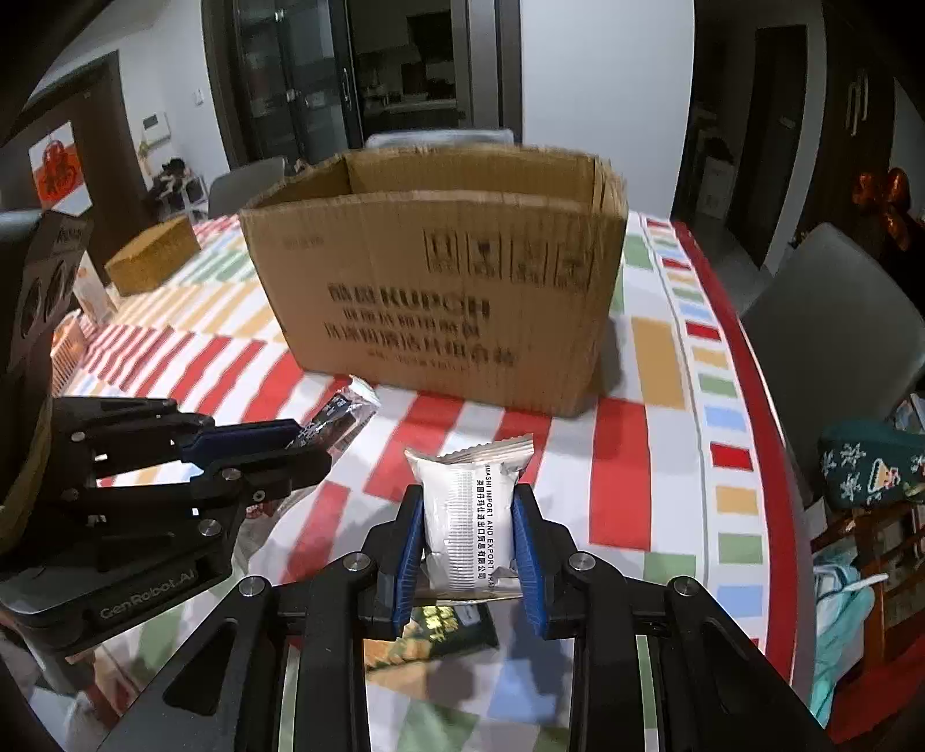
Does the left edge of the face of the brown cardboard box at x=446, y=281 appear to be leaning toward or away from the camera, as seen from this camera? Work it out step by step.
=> Normal (right, down, forward): (-0.28, 0.72, -0.63)
Result: Away from the camera.
